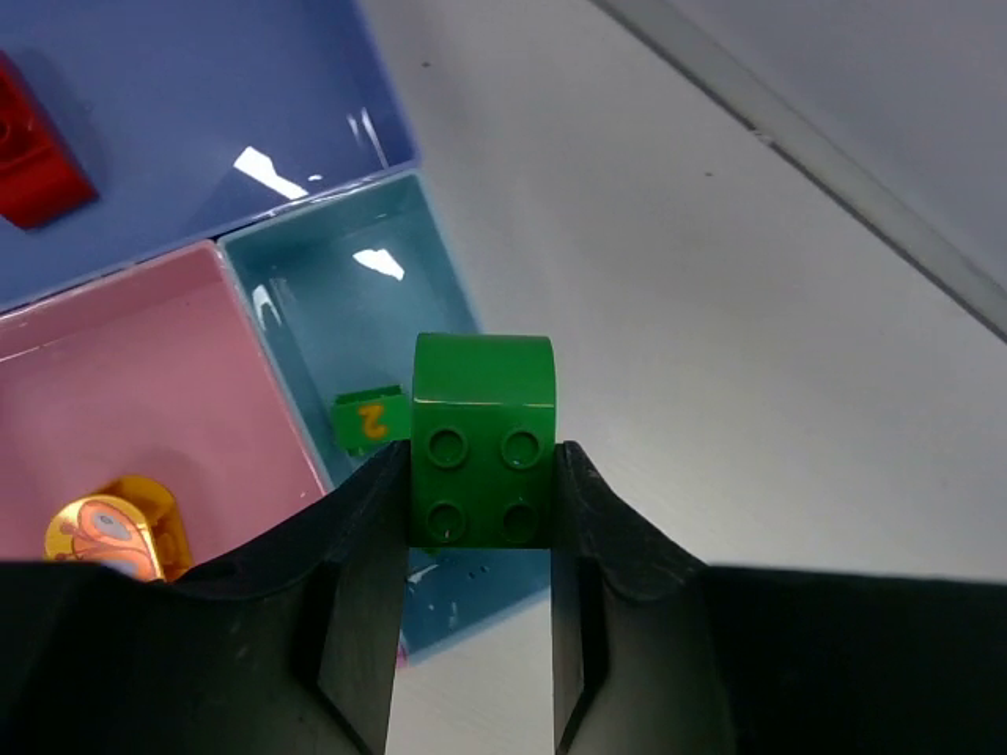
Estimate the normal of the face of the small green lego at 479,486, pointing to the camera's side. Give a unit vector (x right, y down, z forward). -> x=0.04, y=0.12, z=-0.99
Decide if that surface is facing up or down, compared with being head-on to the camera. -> down
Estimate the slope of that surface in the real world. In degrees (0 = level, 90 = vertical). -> 12°
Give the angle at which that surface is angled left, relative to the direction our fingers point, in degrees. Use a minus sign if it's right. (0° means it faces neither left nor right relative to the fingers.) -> -3
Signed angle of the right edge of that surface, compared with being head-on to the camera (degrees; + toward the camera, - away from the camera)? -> 0
